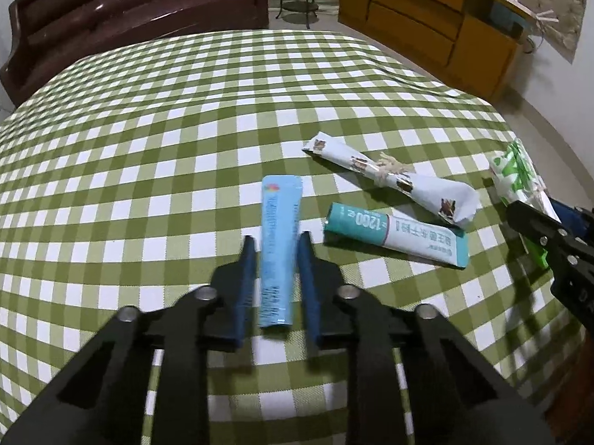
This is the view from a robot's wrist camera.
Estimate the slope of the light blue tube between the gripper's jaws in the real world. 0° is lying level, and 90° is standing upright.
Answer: 1°
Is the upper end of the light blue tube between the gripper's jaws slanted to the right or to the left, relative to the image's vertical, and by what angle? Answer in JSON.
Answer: {"direction": "right", "degrees": 2}
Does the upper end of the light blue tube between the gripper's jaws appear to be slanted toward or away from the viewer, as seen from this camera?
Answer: Away
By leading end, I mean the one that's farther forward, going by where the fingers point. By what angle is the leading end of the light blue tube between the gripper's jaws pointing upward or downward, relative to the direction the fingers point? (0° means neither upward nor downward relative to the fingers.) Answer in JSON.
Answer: {"direction": "up", "degrees": 38}
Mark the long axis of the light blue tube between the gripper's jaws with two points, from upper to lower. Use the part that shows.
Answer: (281, 175) and (274, 329)
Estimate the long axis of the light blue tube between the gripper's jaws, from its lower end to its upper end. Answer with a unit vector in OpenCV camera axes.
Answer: x=0.00, y=-0.89, z=0.46
